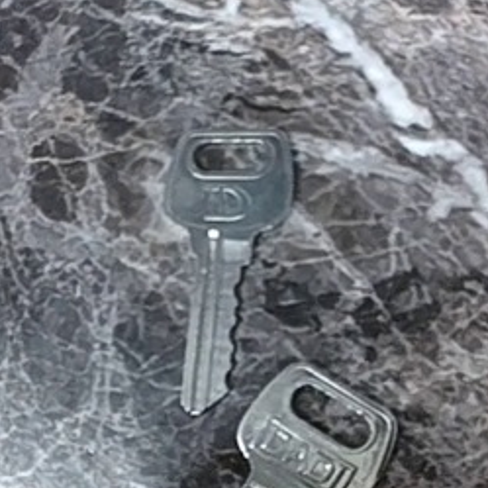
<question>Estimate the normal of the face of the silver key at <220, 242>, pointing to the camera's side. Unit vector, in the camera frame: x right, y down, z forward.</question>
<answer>(-0.26, -0.17, -0.95)</answer>
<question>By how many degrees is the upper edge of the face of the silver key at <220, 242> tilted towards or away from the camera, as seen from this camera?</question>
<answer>away from the camera by 11°</answer>
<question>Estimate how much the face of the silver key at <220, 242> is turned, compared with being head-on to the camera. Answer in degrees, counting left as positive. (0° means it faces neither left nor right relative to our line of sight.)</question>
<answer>18</answer>
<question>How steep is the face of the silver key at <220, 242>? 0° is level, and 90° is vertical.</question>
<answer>3°</answer>
